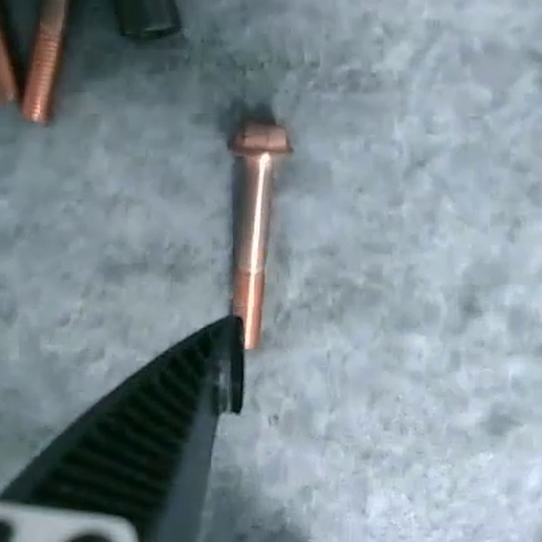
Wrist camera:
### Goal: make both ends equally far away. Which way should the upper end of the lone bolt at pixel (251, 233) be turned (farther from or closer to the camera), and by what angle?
turn it 16 degrees farther from the camera

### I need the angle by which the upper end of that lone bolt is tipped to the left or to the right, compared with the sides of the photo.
4 degrees right

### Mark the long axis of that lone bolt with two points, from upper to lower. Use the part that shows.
(258, 118) and (244, 348)

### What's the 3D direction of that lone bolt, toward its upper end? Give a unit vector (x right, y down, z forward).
(0.07, -0.94, -0.33)

